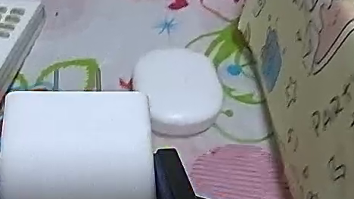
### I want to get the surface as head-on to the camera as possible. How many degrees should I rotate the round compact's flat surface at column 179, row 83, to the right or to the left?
turn it 6° to the left

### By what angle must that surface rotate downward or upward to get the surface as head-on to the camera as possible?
turn it 40° downward

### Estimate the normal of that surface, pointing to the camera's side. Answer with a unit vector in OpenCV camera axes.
(0.08, -0.61, -0.79)

